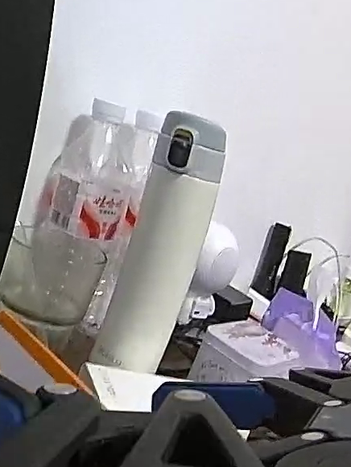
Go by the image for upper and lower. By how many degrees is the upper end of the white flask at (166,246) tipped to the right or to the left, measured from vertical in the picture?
right by 17°
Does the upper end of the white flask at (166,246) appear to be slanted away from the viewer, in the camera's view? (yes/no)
no
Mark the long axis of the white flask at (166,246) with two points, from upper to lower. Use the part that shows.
(199,116) and (120,372)
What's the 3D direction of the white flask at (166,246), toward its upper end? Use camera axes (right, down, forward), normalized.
x=0.31, y=-0.93, z=-0.19
